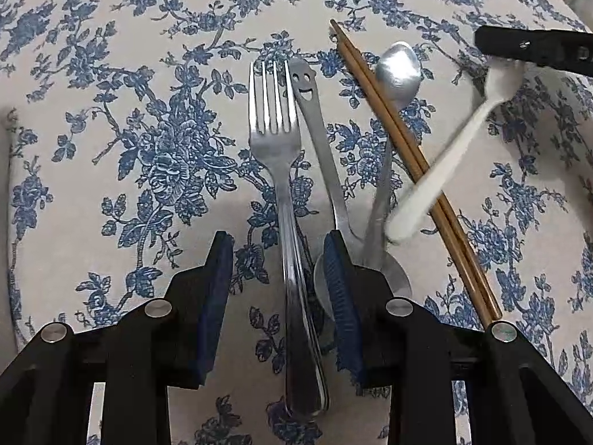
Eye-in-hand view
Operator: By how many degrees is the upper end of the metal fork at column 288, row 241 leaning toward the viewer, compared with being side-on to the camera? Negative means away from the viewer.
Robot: -21
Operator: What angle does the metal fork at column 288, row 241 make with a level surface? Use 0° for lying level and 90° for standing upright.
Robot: 0 degrees
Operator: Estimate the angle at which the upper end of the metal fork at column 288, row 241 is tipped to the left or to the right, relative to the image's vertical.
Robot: Left by 7 degrees
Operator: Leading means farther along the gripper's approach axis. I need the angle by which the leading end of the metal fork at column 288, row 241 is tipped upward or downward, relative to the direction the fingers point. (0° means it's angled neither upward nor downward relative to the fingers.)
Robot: Up by 44 degrees
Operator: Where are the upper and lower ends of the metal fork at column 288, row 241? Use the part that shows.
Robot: column 266, row 61 and column 310, row 419
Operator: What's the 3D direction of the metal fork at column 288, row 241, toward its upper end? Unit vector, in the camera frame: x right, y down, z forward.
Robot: [-0.13, -0.94, 0.33]
